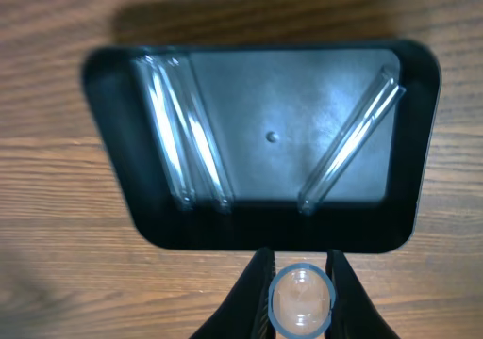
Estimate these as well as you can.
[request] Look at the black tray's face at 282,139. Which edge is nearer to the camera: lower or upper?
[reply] upper
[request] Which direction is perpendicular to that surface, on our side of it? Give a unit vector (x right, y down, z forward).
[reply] (-0.21, 0.46, -0.86)
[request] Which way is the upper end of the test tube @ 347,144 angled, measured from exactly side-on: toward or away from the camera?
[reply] toward
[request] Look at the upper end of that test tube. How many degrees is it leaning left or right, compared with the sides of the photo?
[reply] 36 degrees right
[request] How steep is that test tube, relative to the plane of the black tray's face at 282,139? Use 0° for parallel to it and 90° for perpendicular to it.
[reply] 0 degrees
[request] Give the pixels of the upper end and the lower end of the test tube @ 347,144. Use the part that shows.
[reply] 400,73 and 298,211
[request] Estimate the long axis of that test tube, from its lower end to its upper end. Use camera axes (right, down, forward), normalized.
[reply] (0.42, -0.75, -0.51)
